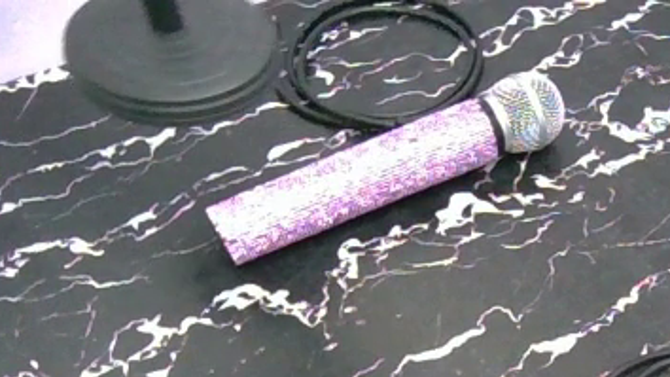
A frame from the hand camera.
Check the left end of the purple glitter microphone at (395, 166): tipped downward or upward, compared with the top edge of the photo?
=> Downward
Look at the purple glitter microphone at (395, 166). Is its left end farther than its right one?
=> No
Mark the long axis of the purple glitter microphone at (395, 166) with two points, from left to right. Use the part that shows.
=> (219, 238) and (563, 99)
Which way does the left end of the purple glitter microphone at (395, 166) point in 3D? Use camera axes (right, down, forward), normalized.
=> (-0.90, 0.41, -0.13)
